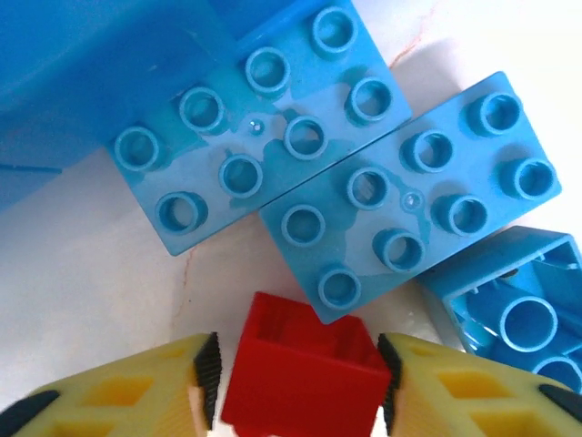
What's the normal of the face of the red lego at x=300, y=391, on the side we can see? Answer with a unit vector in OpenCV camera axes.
(-0.02, 0.13, -0.99)
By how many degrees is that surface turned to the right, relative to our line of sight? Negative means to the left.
0
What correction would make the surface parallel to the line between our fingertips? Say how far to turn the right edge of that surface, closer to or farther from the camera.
turn it 1 degree farther from the camera
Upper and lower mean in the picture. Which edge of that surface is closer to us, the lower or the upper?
the upper edge
